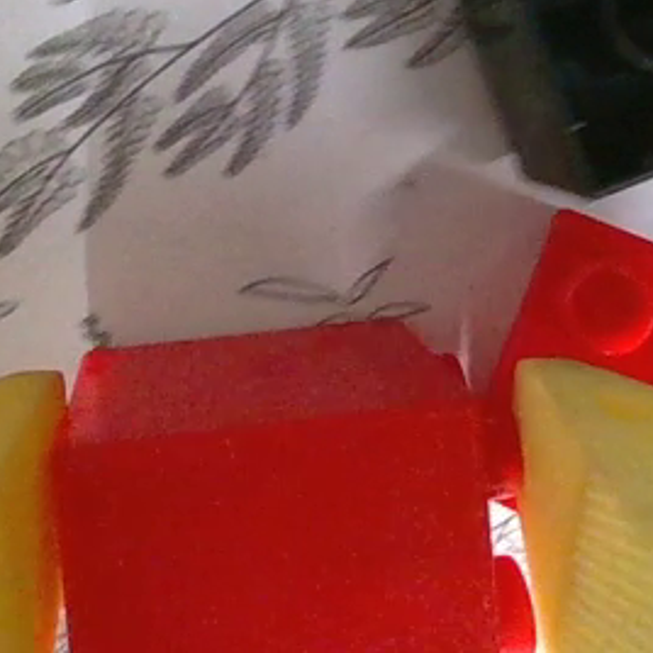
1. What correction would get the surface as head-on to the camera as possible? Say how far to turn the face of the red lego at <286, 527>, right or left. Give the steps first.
Normal (right, down, forward): (0.09, 0.20, -0.98)
Result: turn it left by 3 degrees
